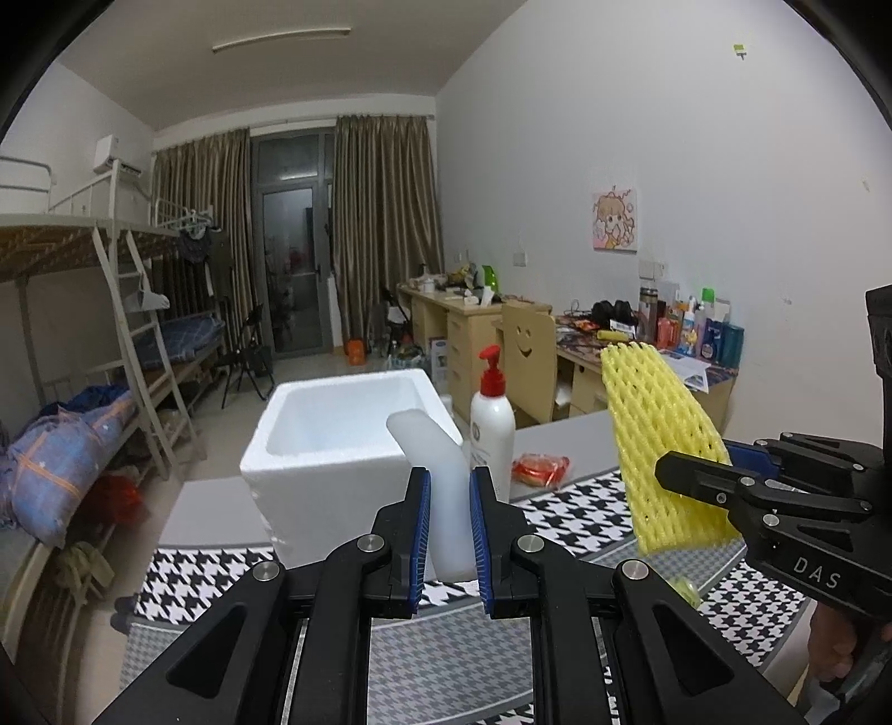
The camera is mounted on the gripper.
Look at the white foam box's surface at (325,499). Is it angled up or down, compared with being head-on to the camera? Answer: down
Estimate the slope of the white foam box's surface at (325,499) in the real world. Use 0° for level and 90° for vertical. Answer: 90°
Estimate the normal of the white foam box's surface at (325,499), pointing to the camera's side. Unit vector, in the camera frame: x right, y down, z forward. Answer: (0.24, 0.29, -0.93)
